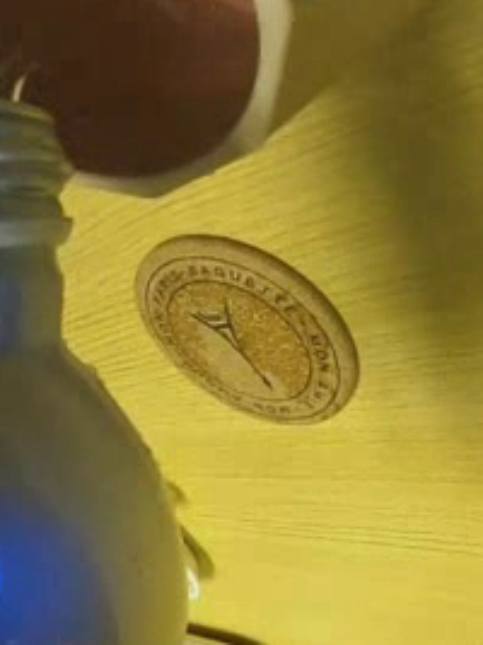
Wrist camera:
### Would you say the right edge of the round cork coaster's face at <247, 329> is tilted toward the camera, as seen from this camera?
Yes.

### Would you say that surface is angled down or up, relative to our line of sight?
Down.

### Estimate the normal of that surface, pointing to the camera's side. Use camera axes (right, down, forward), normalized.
x=-0.54, y=0.53, z=-0.65

